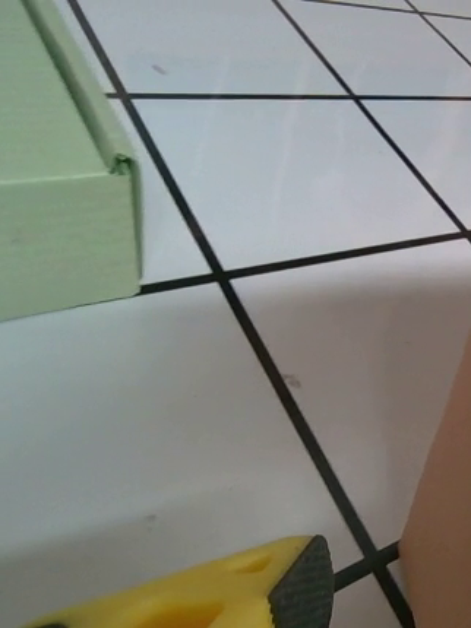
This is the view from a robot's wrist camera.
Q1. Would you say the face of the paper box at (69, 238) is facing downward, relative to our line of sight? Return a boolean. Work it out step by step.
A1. Normal (right, down, forward): [0.38, 0.67, -0.64]
Result: true

